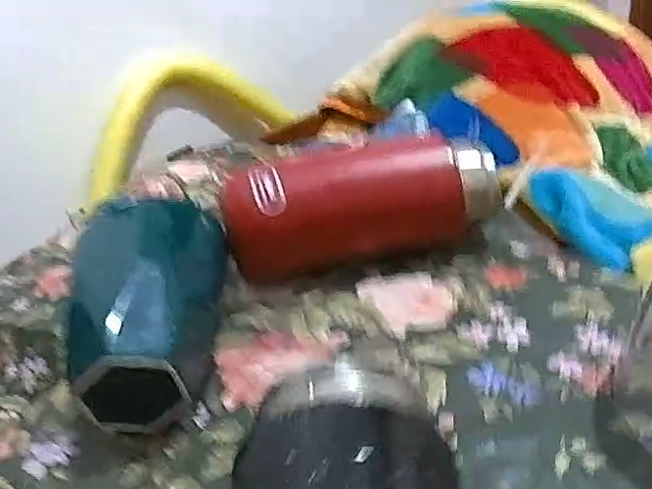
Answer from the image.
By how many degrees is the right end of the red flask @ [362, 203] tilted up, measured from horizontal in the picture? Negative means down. 10
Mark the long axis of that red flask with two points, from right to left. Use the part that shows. [500, 186] and [226, 235]
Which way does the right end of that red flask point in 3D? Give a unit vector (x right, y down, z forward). x=0.97, y=-0.22, z=0.07
